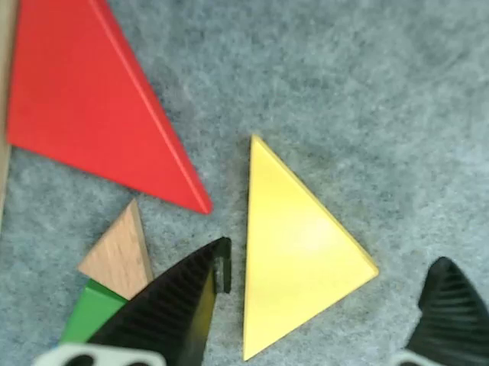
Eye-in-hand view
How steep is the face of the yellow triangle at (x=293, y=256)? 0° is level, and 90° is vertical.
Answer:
4 degrees
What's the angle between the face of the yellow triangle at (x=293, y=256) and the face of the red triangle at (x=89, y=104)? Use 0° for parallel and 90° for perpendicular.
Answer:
3 degrees
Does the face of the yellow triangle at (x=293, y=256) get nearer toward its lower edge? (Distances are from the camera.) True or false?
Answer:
False
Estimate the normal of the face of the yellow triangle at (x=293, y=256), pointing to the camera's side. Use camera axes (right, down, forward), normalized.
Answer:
(-0.09, 0.35, -0.93)
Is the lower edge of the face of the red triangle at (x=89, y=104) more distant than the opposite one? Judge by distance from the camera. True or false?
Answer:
True
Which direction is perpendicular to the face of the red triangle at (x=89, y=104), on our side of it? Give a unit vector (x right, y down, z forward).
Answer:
(-0.04, 0.38, -0.92)
